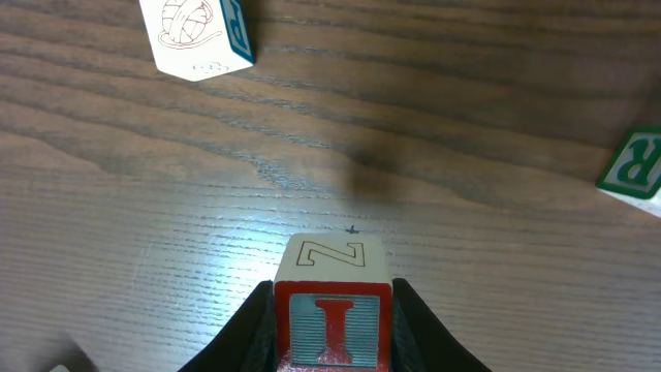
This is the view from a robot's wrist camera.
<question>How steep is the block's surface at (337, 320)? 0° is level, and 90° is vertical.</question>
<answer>5°</answer>
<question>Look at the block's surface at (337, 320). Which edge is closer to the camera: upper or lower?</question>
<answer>upper</answer>
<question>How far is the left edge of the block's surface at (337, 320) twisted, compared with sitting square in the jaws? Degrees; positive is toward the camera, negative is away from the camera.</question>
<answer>-1</answer>
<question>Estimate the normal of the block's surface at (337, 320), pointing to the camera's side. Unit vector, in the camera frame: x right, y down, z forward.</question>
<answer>x=-0.01, y=0.20, z=-0.98</answer>
